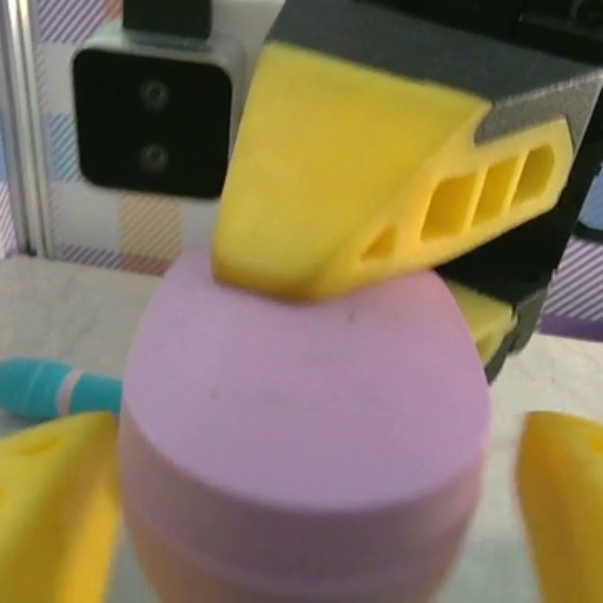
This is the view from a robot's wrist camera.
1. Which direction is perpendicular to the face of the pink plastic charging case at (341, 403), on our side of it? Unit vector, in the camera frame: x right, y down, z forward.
[0.09, -0.76, -0.64]
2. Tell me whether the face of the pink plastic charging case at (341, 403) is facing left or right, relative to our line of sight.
Right
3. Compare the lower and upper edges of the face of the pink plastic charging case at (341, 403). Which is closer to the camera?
The lower edge
